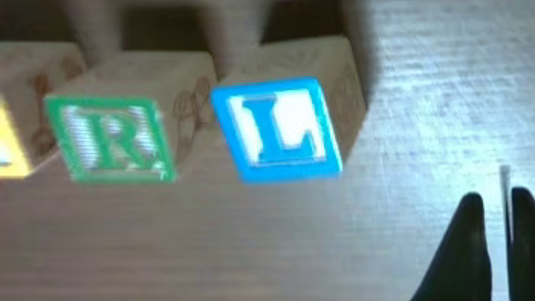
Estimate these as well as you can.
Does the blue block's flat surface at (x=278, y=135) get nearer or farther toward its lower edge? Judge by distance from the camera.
Farther.

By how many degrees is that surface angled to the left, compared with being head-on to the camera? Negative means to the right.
21

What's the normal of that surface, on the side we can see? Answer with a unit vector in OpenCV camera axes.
(-0.32, 0.55, -0.77)

